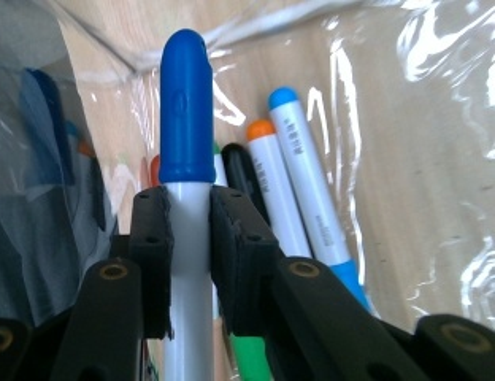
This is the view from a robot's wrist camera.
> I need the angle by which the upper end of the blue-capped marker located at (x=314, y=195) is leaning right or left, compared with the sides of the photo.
19° left.
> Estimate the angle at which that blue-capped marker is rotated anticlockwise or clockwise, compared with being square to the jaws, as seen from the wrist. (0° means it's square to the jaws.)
19° anticlockwise.
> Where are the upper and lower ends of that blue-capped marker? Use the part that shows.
(x=276, y=89) and (x=354, y=311)
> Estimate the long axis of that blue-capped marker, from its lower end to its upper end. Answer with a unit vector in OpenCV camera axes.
[-0.31, -0.95, 0.03]
